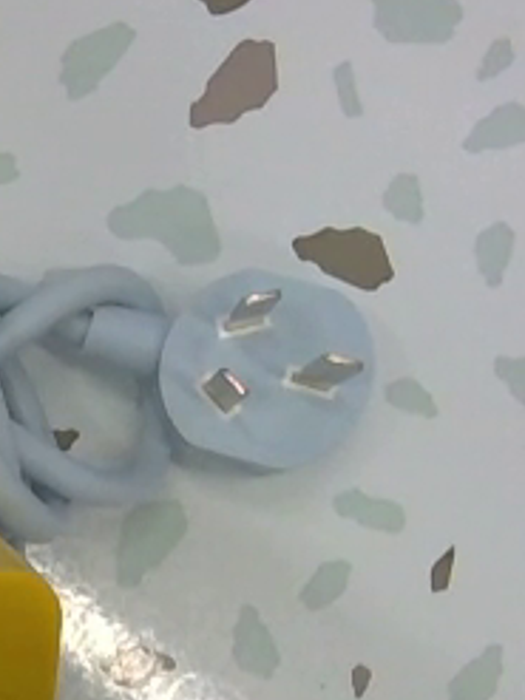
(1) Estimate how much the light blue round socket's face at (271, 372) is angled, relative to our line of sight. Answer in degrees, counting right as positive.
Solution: 19
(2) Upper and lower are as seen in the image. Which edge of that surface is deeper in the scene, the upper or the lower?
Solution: the upper edge
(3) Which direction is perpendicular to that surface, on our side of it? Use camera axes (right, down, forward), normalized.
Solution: [0.32, -0.20, -0.93]
